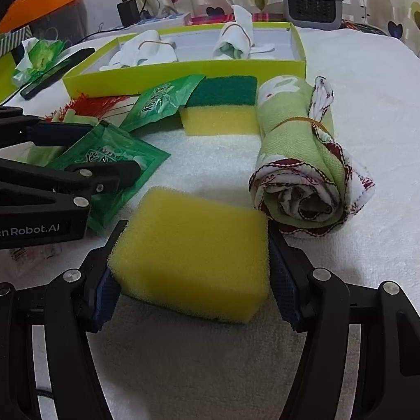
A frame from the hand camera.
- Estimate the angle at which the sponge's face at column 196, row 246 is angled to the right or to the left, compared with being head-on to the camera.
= 9° to the right
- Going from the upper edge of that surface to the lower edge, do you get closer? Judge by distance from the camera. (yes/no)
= yes
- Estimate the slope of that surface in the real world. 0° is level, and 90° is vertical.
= 17°
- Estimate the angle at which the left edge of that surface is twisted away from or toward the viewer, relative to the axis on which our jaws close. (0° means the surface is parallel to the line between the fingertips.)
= 7° toward the viewer
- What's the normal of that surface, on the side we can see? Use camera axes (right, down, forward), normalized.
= [0.16, -0.67, -0.72]
